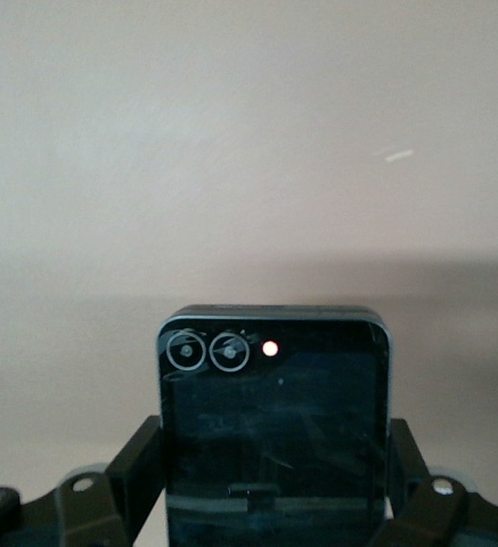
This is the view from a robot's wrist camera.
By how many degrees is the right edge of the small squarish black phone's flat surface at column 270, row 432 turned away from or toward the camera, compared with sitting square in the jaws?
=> 1 degree toward
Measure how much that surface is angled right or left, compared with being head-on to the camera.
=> 5 degrees left
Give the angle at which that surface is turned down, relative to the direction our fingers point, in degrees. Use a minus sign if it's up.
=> 0
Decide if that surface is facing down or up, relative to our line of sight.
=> down
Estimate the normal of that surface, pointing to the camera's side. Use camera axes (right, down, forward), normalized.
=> (-0.13, 0.12, -0.98)
